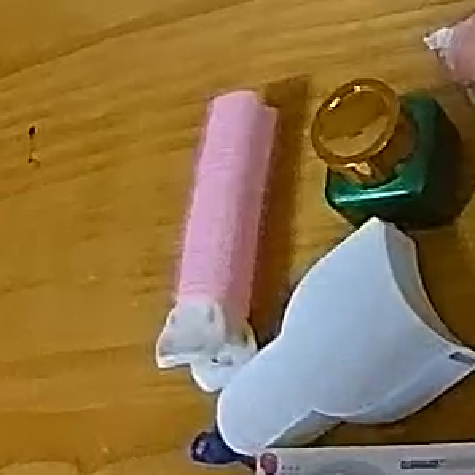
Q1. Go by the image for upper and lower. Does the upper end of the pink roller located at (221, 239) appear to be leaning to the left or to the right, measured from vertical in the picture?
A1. To the right

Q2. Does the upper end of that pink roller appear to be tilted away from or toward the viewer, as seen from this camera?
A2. Away from the viewer

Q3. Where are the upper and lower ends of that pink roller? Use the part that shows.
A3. (247, 89) and (202, 390)

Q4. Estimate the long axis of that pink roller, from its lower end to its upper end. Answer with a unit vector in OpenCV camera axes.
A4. (0.14, -0.89, 0.43)

